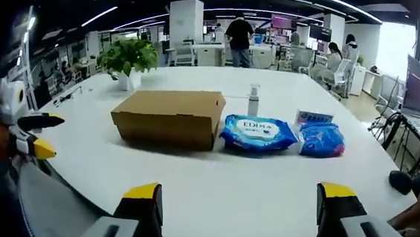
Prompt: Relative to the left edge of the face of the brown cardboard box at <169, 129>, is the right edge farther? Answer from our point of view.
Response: Nope

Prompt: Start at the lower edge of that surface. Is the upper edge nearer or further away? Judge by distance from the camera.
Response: Nearer

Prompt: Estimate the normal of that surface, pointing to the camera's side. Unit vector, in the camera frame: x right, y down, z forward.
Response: (-0.19, 0.51, -0.84)

